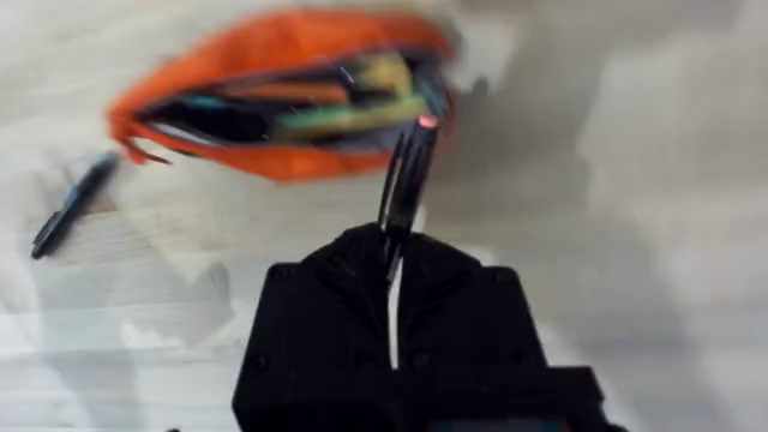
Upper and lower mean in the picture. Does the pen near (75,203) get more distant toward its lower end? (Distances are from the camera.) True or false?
True.
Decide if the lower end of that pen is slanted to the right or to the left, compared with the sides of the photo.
Left.
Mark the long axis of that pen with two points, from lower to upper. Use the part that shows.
(33,258) and (114,152)
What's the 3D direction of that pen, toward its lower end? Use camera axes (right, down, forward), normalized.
(-0.70, 0.65, 0.29)
